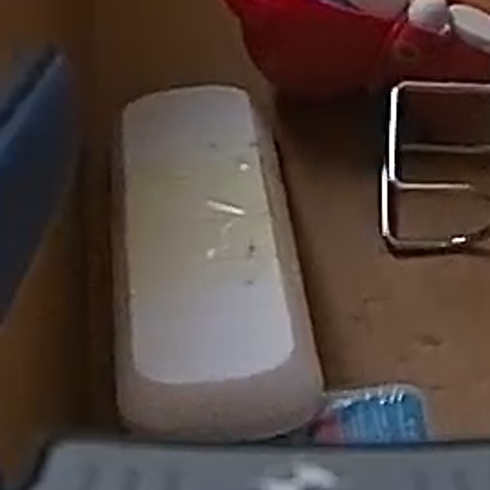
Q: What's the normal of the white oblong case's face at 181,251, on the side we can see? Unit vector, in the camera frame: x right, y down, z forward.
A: x=-0.13, y=-0.72, z=-0.69
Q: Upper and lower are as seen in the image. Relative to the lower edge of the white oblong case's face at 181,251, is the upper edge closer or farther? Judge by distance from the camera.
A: Farther.
